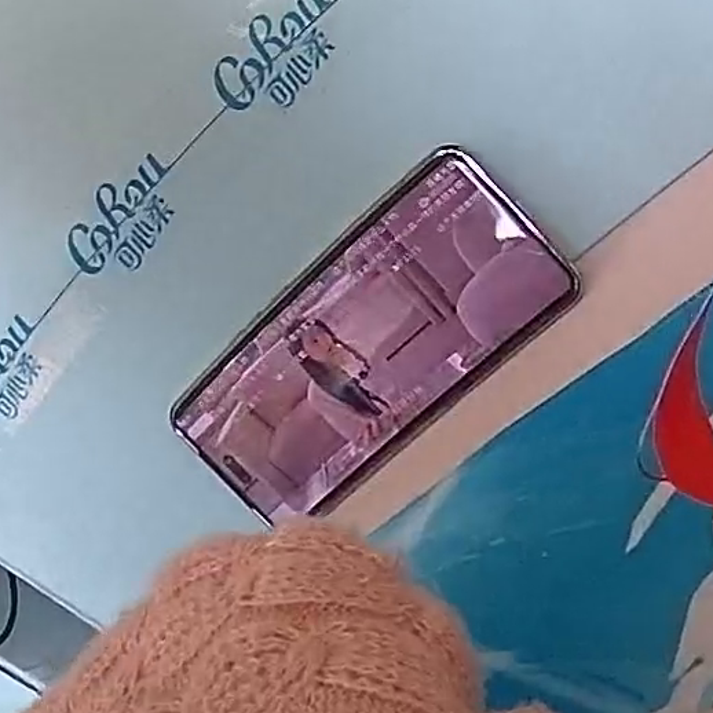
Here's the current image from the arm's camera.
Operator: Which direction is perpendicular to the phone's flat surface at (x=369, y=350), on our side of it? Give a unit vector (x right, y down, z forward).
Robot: (-0.25, 0.17, -0.95)
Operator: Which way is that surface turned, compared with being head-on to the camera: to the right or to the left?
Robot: left
